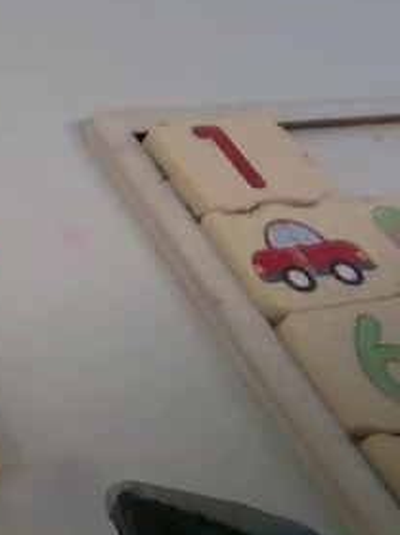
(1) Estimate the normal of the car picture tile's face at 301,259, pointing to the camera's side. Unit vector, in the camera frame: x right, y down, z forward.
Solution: x=0.47, y=-0.66, z=-0.58
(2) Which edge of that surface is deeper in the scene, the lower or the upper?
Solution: upper
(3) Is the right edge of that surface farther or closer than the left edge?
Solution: farther
